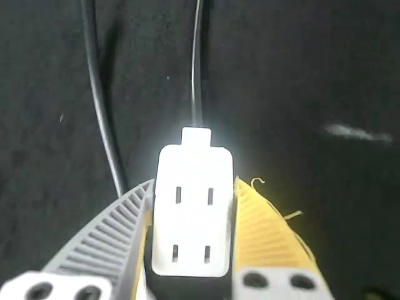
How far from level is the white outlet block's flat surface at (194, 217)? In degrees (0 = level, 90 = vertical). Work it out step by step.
Normal (right, down, forward): x=0.05, y=-0.07, z=-1.00
Up: x=0.01, y=0.16, z=-0.99
Result: 13 degrees
